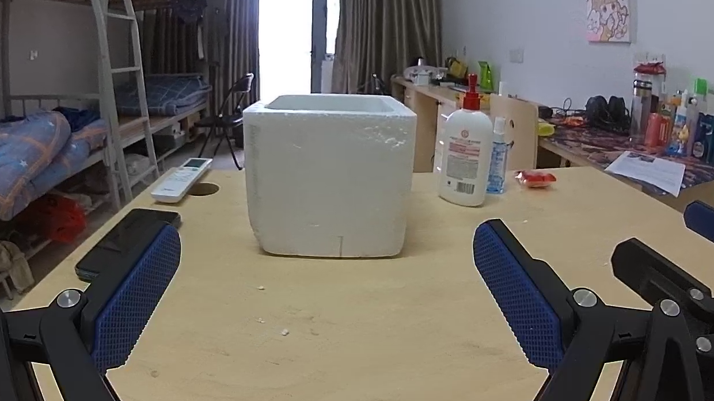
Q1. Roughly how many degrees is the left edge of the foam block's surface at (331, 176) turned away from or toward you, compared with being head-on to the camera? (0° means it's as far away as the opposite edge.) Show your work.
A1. Normal (right, down, forward): (0.08, 0.40, -0.91)
Result: toward by 1 deg

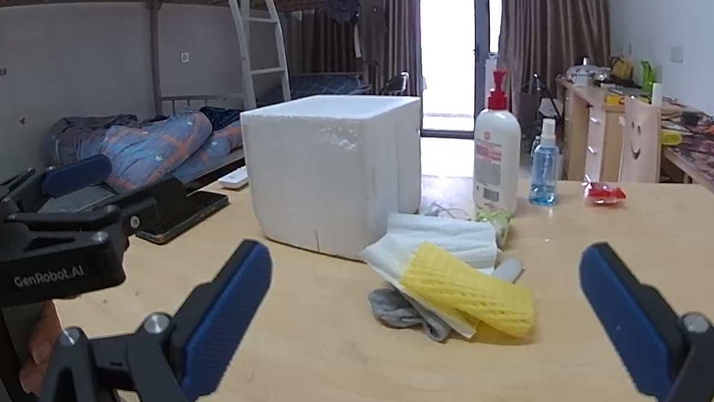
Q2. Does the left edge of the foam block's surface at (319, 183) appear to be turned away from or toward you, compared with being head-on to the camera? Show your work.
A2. Normal (right, down, forward): (-0.44, 0.37, -0.82)
Result: away

